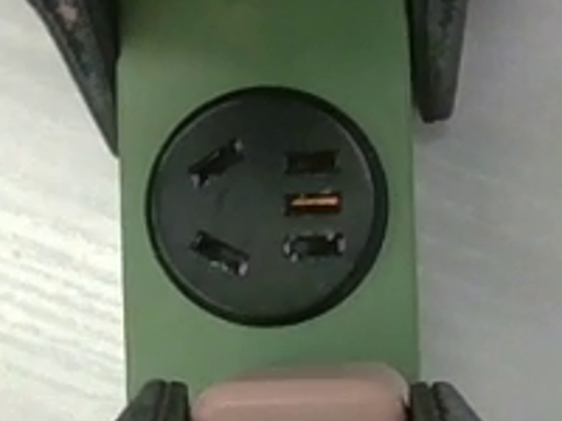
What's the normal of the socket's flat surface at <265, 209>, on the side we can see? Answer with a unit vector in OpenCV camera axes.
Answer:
[-0.10, -0.01, -0.99]
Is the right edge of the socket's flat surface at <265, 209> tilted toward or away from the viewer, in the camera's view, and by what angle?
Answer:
7 degrees toward
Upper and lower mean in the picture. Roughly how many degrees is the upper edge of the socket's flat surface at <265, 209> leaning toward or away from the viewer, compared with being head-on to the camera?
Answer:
1 degree away
